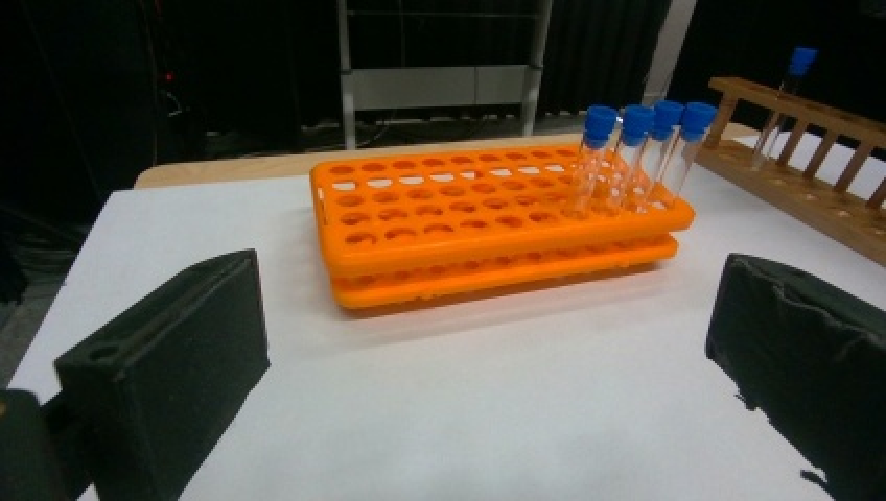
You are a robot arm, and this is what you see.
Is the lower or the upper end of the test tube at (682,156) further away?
the lower end
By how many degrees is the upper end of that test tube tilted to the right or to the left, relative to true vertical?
to the right by 2°
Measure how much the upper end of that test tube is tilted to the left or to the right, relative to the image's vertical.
to the right by 22°
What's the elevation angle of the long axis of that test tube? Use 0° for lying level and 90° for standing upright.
81°
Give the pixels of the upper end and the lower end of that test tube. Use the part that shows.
(703,103) and (662,205)
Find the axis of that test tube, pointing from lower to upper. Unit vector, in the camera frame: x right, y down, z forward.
[-0.01, -0.73, -0.68]
